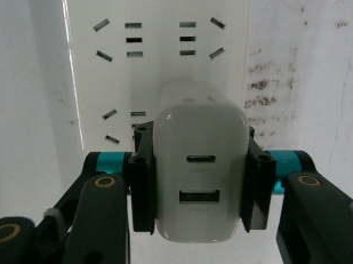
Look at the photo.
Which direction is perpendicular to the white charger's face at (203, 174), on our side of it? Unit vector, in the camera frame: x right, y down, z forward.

x=0.07, y=0.29, z=-0.95

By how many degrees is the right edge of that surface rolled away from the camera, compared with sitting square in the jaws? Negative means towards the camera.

2

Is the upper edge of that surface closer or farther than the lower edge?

Closer

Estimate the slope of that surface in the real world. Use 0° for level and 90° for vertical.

5 degrees

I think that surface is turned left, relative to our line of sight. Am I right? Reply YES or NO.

NO

